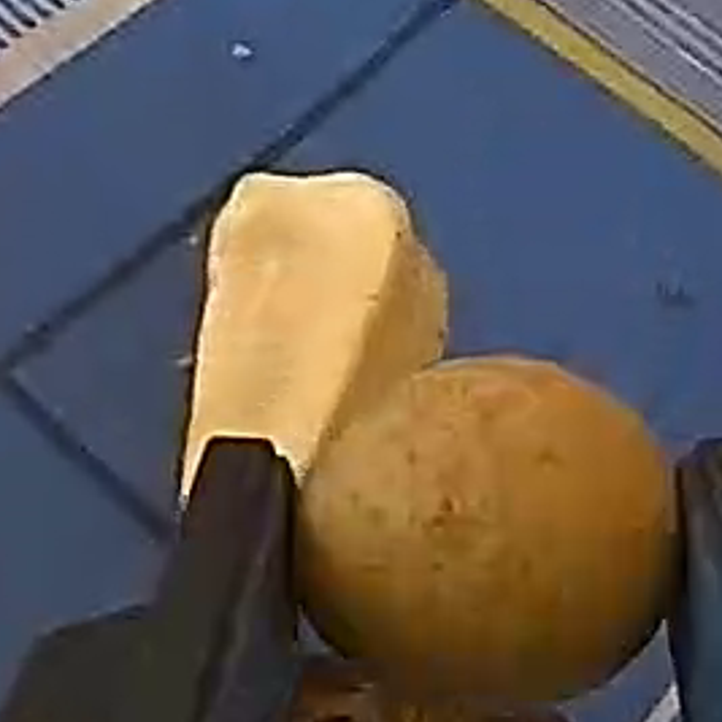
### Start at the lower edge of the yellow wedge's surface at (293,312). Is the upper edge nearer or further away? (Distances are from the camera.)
Further away

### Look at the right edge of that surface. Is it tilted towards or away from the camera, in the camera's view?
Towards the camera

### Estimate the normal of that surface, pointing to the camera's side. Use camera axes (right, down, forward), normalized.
[-0.58, -0.44, -0.68]

